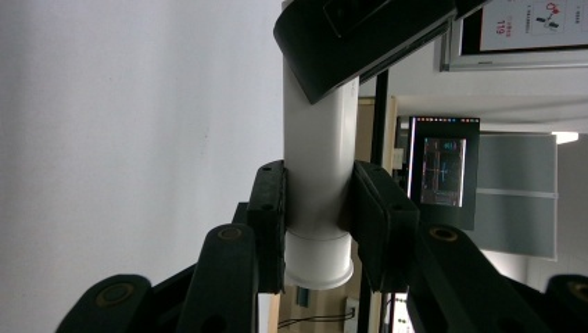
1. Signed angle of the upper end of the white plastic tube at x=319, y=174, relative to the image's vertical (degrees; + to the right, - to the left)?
3
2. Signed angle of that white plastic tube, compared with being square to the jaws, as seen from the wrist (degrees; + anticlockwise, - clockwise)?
-1
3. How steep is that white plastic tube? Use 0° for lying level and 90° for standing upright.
2 degrees.
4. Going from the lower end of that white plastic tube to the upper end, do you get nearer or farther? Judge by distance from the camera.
Nearer.
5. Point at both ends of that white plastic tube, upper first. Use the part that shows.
x=324, y=61 and x=314, y=289
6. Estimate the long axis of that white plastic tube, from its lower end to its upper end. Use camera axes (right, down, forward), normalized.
[0.02, -0.96, -0.28]
